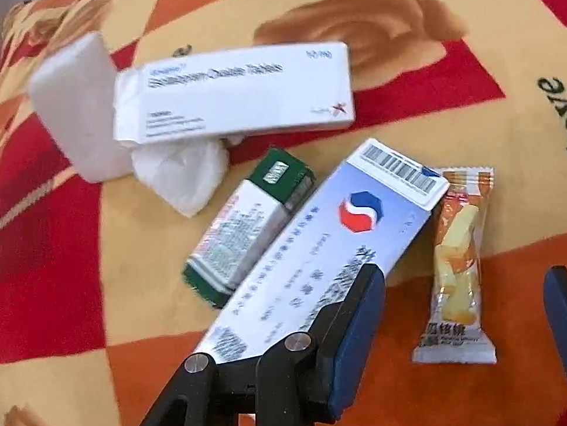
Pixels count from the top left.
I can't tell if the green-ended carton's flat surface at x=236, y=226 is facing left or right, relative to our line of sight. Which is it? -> left
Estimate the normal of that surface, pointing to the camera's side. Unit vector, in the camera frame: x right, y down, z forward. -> x=-0.31, y=-0.37, z=-0.87
